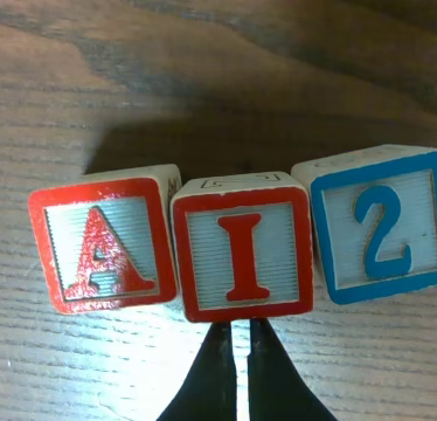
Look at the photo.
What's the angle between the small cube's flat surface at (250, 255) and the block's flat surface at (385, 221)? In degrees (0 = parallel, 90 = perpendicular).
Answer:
1°
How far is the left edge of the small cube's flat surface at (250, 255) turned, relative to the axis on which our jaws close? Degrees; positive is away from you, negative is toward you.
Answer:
0
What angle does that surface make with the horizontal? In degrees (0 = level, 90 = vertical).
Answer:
0°
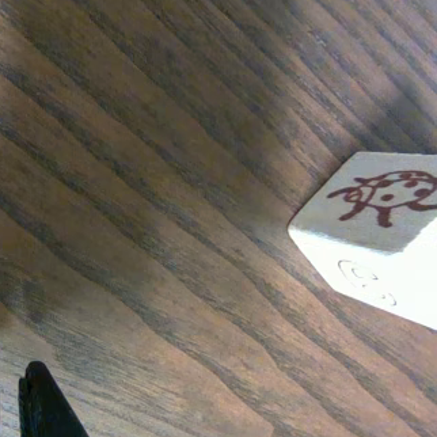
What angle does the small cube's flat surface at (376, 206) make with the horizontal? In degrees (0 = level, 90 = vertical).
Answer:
89°
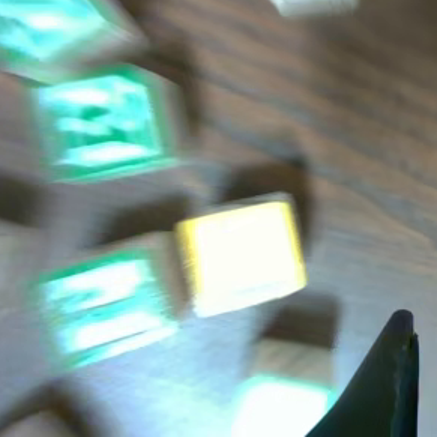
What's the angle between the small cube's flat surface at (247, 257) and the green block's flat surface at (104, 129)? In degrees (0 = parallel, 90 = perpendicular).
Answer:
1°
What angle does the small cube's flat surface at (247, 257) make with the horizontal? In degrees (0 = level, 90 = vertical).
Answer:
1°
